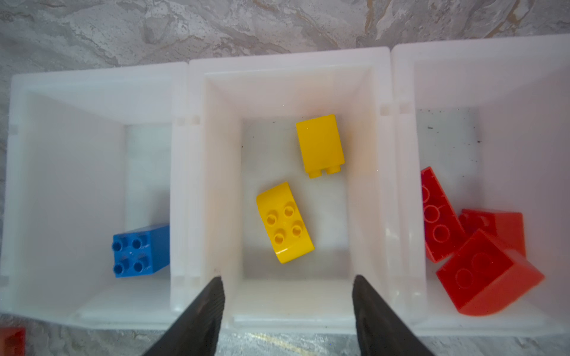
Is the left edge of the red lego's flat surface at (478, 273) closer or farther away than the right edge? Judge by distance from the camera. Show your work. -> Normal (right, down, forward): [-0.90, -0.40, -0.20]
Result: Farther away.
